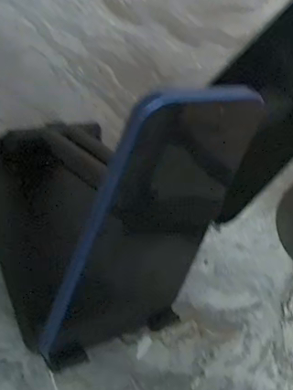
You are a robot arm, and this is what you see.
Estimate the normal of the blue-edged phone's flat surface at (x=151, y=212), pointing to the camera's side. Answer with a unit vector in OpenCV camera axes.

[0.50, 0.64, -0.59]

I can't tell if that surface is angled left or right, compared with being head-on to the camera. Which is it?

right

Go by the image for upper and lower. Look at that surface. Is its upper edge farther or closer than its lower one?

closer

